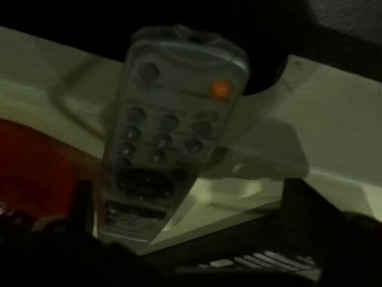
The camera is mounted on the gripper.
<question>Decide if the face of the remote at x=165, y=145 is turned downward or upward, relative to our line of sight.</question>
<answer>downward</answer>
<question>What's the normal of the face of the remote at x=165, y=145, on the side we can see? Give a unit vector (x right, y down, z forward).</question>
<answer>x=-0.01, y=0.73, z=-0.68</answer>
